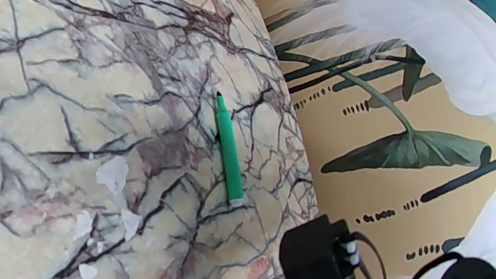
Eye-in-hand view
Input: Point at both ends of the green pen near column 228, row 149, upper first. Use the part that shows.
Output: column 218, row 93 and column 236, row 205
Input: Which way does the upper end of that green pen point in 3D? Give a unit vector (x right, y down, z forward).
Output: x=-0.17, y=-0.94, z=0.29
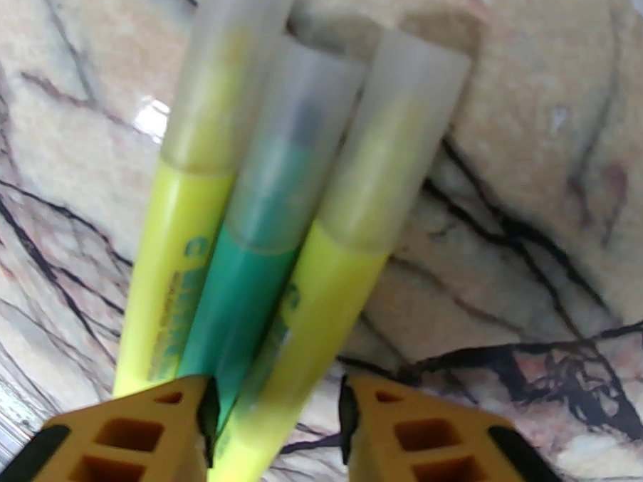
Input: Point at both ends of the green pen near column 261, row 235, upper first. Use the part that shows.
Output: column 326, row 50 and column 196, row 415
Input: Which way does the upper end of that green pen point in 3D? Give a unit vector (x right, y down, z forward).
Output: x=0.34, y=-0.83, z=-0.44
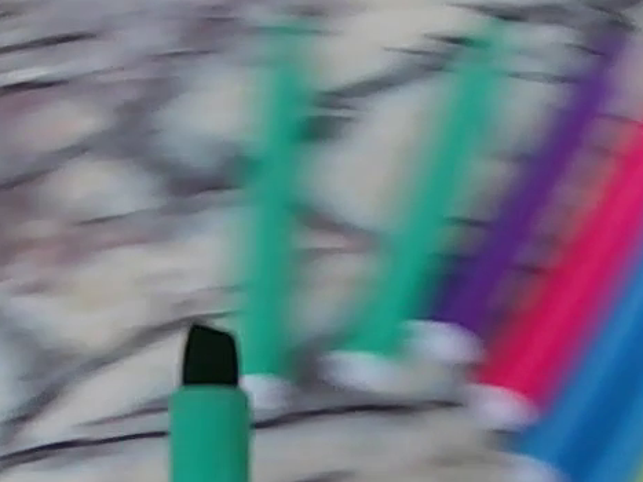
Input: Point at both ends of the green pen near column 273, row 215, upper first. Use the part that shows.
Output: column 289, row 22 and column 256, row 409
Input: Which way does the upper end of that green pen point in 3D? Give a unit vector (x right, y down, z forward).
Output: x=0.05, y=-0.89, z=0.44
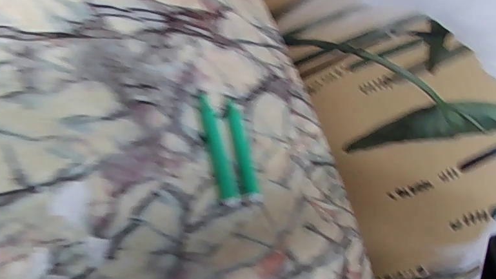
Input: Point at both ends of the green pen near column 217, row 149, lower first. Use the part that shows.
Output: column 232, row 206 and column 201, row 93
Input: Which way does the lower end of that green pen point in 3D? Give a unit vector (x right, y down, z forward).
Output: x=0.27, y=0.92, z=-0.28
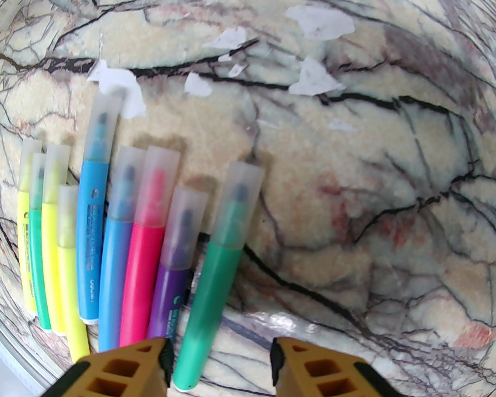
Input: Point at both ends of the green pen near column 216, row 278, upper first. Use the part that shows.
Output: column 249, row 158 and column 182, row 392
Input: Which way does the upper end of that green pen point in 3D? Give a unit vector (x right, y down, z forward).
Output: x=0.26, y=-0.96, z=-0.01
